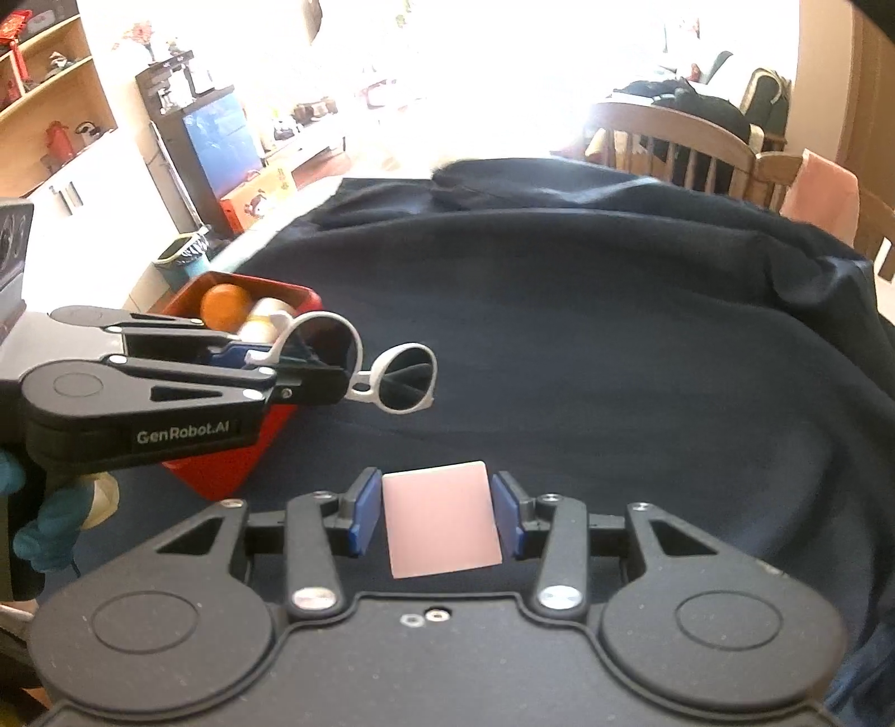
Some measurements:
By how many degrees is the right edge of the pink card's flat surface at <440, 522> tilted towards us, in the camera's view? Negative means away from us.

-2

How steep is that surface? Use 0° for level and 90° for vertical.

17°

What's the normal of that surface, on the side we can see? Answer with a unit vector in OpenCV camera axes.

(0.05, -0.46, -0.88)

